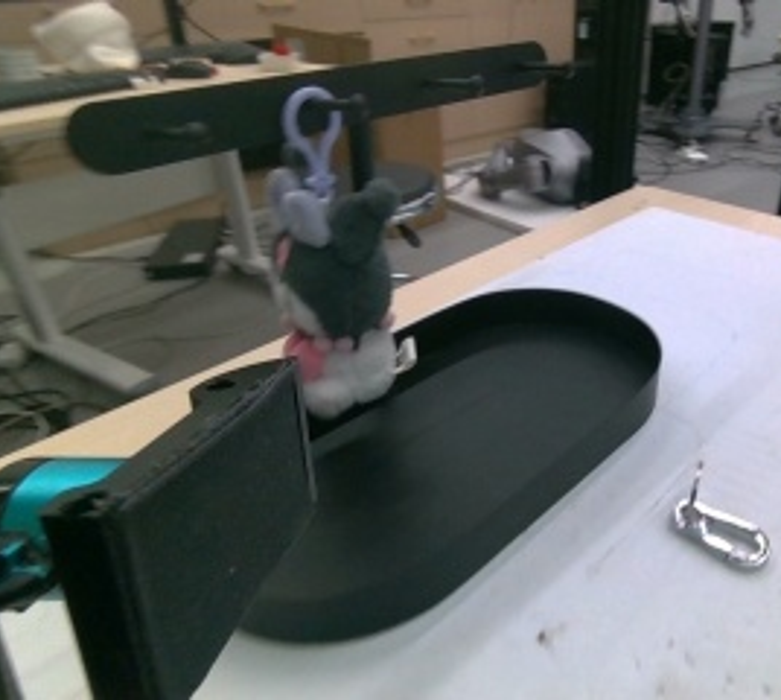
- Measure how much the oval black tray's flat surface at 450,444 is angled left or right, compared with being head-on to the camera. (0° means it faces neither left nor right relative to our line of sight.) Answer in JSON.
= {"direction": "left", "degrees": 7}
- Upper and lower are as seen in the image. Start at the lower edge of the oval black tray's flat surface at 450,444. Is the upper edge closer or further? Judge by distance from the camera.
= further
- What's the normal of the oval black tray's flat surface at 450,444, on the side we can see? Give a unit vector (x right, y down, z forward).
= (-0.12, -0.85, -0.52)
